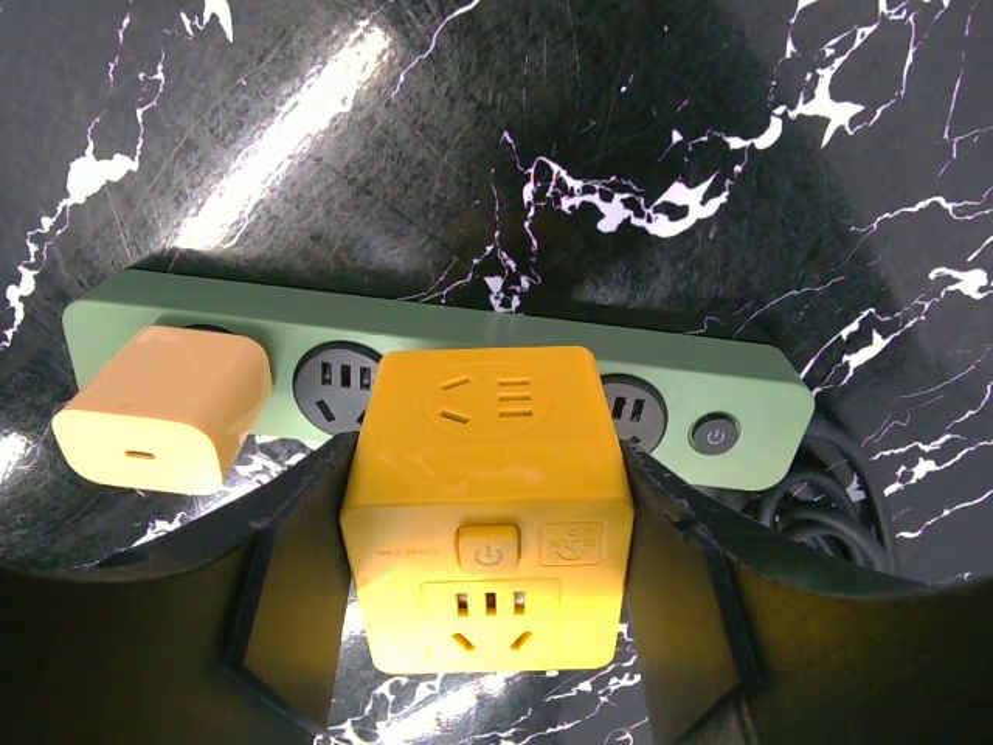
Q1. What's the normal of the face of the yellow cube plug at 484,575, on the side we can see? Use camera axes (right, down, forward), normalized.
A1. [0.02, 0.47, -0.88]

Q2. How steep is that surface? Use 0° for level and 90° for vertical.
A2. 3 degrees

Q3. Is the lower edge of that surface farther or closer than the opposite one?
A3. farther

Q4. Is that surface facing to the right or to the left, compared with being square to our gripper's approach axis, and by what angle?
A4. 1 degree right

